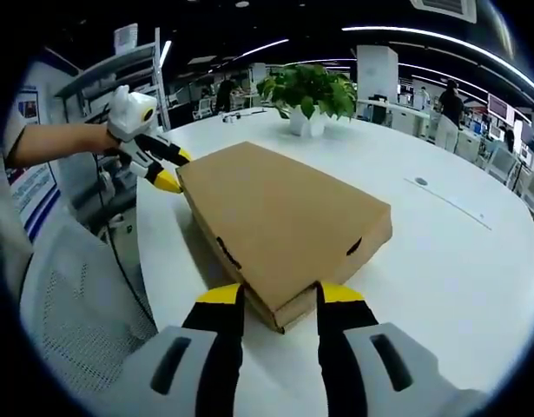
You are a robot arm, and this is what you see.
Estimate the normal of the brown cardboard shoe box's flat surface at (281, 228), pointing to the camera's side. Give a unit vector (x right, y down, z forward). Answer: (-0.11, -0.76, -0.64)
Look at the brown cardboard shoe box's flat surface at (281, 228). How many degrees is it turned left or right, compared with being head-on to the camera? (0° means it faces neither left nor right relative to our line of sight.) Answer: left by 5 degrees
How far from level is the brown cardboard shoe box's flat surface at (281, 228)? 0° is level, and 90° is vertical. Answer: 2 degrees
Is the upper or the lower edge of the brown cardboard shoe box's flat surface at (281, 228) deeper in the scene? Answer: upper
